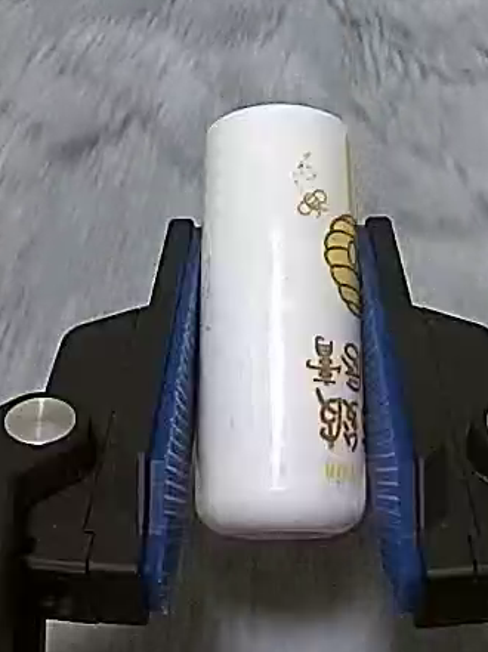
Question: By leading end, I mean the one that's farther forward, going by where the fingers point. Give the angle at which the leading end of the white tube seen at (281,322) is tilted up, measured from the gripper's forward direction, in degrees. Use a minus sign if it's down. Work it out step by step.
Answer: Ends: upper (281,105); lower (280,537)
Axis, lower to upper (right, down, forward): [0.02, -0.96, 0.28]
Fingers: [0.02, -0.55, 0.83]
Result: 40

